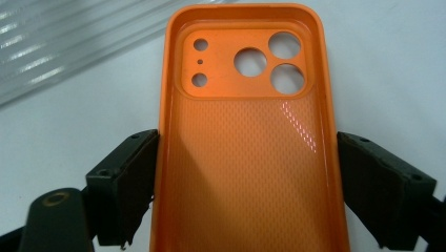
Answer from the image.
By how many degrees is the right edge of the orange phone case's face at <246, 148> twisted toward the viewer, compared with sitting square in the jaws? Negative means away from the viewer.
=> 3
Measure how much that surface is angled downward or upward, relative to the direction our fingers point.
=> Up by 33 deg
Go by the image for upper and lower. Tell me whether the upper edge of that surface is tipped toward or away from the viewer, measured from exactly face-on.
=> Away
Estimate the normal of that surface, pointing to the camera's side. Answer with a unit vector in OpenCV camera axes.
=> x=-0.04, y=-0.26, z=-0.96
